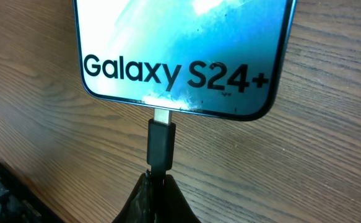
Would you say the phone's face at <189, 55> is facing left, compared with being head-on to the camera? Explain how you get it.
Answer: Normal (right, down, forward): [-0.24, 0.30, -0.92]
Result: Yes.
